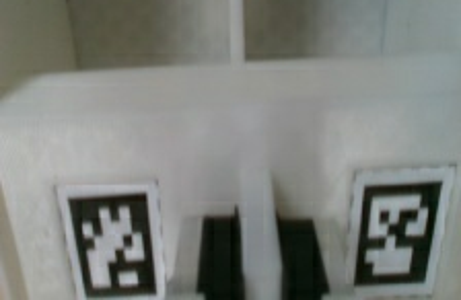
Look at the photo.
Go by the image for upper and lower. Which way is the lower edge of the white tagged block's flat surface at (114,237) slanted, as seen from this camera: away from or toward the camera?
away from the camera
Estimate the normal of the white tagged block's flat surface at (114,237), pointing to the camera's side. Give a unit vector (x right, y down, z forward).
x=0.00, y=0.53, z=-0.85
